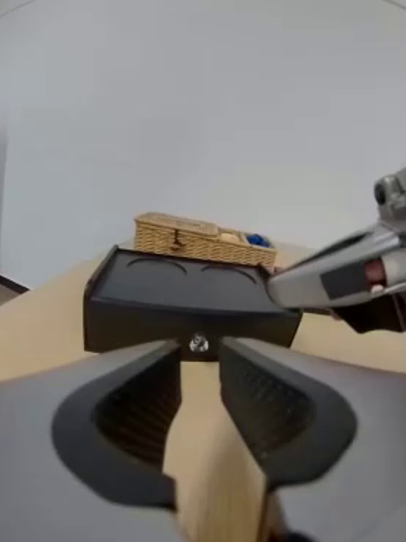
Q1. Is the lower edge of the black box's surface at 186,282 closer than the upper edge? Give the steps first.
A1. Normal (right, down, forward): [0.20, -0.89, -0.40]
Result: Yes.

